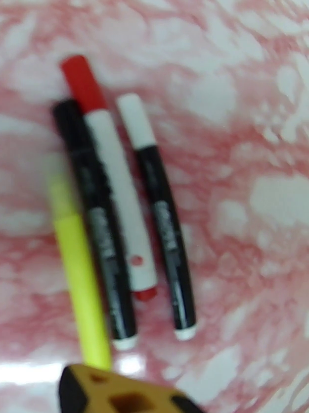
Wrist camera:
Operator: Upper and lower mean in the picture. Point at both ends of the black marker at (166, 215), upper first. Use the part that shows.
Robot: (125, 95) and (187, 340)
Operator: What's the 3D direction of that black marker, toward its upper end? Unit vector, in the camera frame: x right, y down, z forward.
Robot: [-0.28, -0.96, 0.00]
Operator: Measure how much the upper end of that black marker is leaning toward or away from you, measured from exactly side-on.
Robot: 2 degrees toward
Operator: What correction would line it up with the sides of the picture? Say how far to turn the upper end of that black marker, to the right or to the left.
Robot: turn it 14 degrees right
